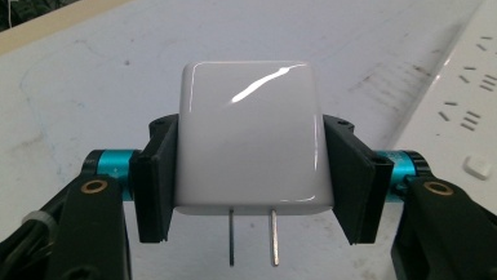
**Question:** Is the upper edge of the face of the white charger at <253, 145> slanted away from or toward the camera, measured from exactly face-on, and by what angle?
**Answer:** 19° away

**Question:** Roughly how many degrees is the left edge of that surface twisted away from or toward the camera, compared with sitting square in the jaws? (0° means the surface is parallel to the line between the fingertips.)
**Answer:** 1° away

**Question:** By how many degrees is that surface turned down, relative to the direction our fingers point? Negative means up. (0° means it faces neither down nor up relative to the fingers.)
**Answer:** -40

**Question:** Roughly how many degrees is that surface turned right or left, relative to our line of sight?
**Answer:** 5° right

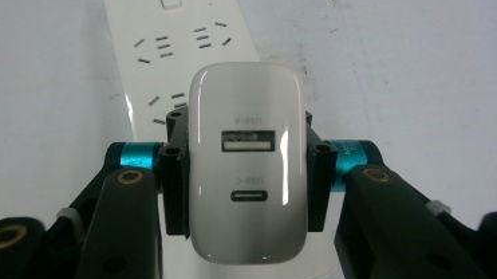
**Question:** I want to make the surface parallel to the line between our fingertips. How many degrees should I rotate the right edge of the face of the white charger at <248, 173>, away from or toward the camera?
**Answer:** Turn it 3° away from the camera

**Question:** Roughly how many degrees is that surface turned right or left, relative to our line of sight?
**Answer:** 4° right

